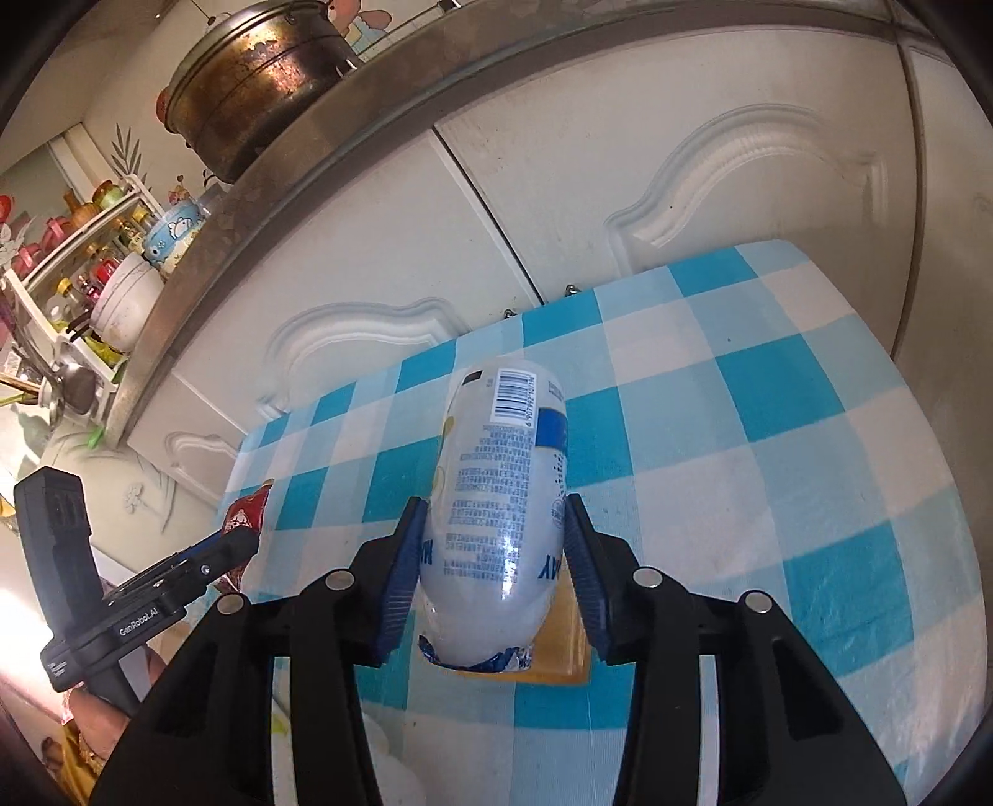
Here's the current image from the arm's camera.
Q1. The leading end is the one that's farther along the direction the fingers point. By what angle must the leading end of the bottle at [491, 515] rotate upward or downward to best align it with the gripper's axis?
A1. Turn it downward by 46 deg.

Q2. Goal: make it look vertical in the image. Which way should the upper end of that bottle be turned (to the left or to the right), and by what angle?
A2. Turn it to the left by 7 deg.

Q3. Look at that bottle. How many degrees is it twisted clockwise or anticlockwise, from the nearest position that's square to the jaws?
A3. Clockwise by 9 deg.

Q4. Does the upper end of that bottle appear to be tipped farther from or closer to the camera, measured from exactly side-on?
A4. Farther from the camera.

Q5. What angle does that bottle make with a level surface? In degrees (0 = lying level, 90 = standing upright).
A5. 7 deg.

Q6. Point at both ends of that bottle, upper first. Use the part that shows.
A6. [510, 358] and [472, 671]

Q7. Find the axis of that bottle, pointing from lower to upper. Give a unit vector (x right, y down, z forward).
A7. [0.11, -0.86, 0.49]

